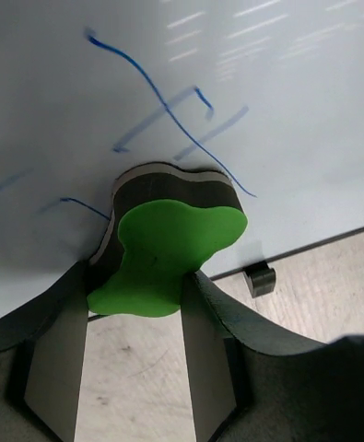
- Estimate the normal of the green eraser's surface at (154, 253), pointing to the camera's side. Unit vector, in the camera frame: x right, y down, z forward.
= (0.23, 0.71, -0.66)
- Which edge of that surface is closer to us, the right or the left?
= Left.
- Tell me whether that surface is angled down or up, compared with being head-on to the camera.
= Down.
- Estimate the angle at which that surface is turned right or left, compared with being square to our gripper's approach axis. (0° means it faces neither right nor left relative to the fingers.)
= Right by 9°.
